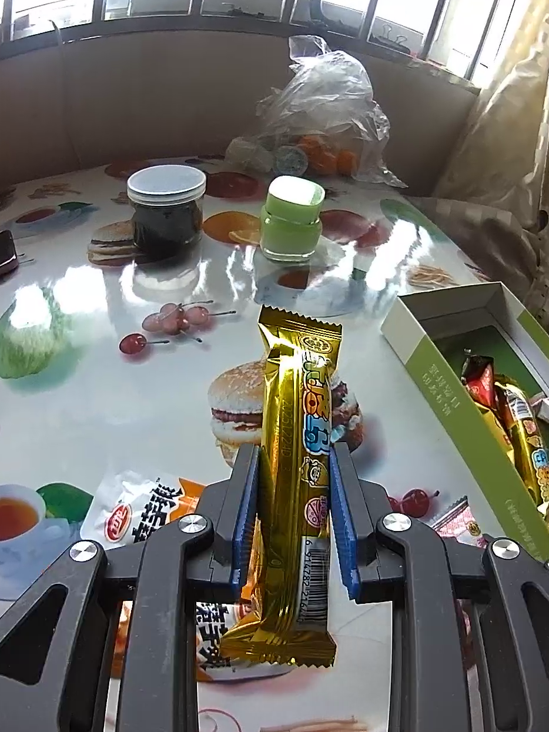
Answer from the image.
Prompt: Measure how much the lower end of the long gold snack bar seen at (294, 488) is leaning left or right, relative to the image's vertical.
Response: 2 deg left

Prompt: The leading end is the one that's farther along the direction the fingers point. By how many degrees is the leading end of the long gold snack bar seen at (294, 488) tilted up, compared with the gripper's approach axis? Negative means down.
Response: 42

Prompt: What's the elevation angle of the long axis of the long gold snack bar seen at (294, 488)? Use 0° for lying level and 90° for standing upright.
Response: 6 deg

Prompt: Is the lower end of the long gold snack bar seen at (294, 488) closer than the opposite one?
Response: yes

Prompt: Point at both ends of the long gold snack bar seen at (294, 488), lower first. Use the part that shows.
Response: (288, 665) and (299, 308)

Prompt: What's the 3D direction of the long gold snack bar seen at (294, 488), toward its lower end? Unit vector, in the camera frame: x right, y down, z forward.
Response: x=-0.06, y=0.85, z=-0.53

